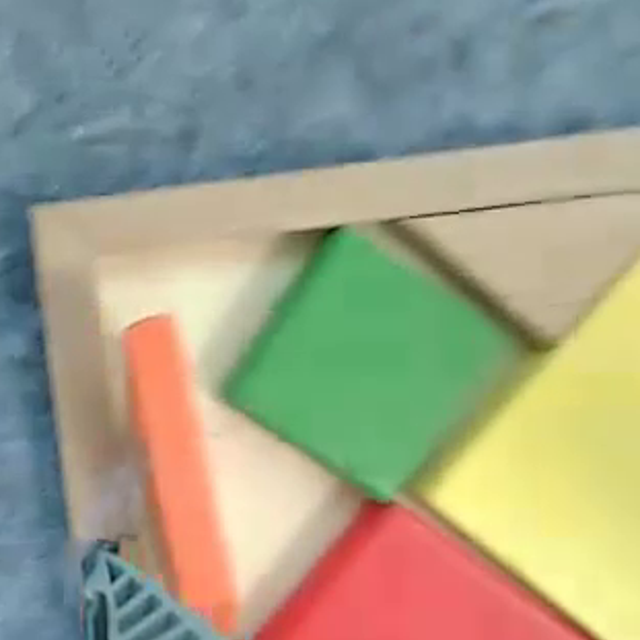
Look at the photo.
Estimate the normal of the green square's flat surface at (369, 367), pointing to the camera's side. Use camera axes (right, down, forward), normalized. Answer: [0.26, 0.11, -0.96]
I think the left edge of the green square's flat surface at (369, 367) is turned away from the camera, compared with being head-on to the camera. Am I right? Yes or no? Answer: no
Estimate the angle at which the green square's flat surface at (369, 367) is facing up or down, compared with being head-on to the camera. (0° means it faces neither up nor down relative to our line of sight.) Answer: down by 10°
